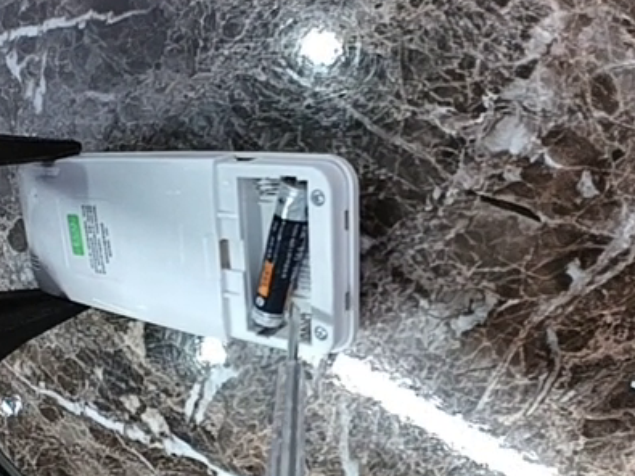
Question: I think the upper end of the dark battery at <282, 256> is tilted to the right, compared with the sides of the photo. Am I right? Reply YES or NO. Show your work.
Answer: Ends: upper <299, 181>; lower <265, 331>
Result: YES

